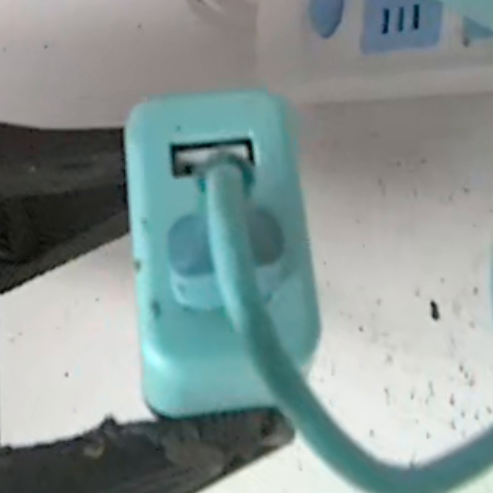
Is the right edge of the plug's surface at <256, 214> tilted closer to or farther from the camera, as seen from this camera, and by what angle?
Farther from the camera by 1°
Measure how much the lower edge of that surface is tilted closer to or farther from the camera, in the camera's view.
Closer to the camera by 15°
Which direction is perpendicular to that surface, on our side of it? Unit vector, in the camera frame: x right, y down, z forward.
(0.01, -0.24, -0.97)
